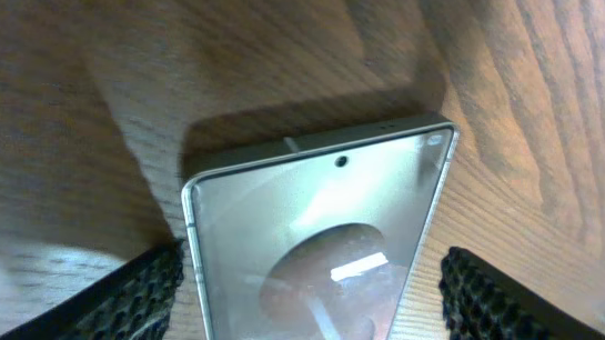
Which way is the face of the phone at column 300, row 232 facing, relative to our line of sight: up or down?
Down
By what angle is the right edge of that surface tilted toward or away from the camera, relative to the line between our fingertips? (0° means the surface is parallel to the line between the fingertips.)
25° away from the camera
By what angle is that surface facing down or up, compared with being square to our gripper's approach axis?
7° down
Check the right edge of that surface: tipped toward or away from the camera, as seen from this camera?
Away from the camera
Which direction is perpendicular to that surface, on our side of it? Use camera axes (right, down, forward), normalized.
(0.40, 0.56, -0.73)
